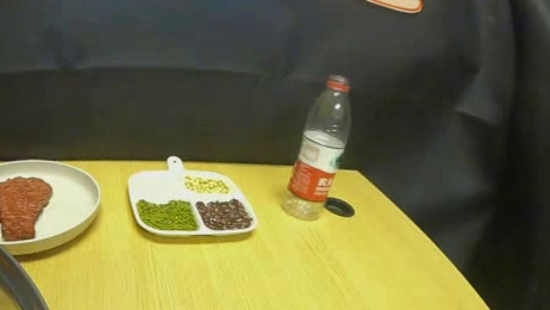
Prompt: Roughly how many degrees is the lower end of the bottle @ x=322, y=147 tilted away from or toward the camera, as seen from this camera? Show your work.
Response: Ends: lower x=298, y=218; upper x=340, y=76
Axis, upper to lower (right, down, forward): (-0.26, 0.95, 0.18)
Result: away by 8°

